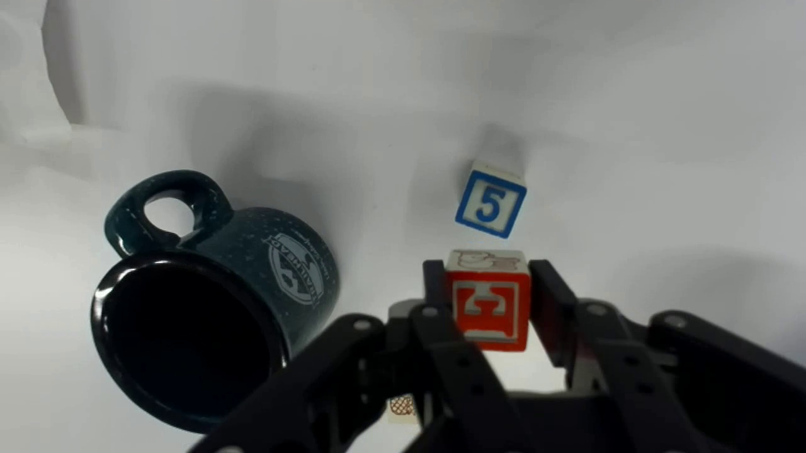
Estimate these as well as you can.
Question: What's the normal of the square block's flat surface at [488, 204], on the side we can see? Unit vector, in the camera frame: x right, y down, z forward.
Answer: [-0.27, 0.30, -0.91]

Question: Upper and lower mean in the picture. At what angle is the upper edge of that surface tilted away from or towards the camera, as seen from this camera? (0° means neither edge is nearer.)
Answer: Towards the camera by 15°

